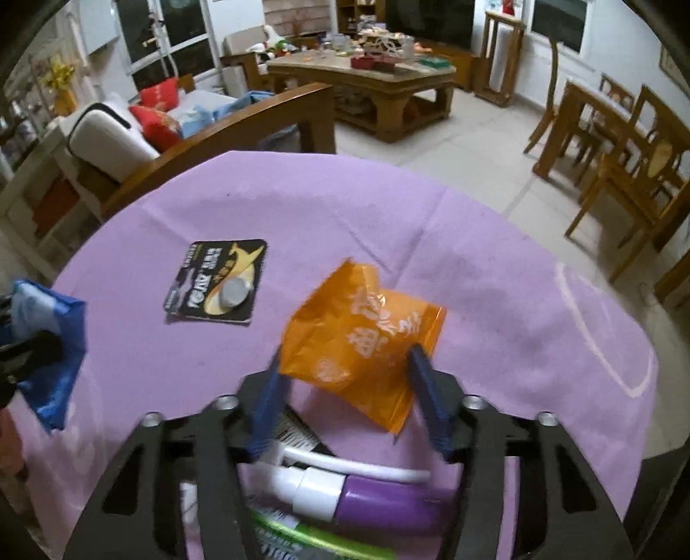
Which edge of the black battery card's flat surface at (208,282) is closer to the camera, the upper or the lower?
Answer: the lower edge
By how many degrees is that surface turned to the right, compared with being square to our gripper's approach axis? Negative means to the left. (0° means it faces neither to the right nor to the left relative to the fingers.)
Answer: -4
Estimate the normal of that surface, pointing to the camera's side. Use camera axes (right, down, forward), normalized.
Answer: x=-0.06, y=-0.51, z=-0.86
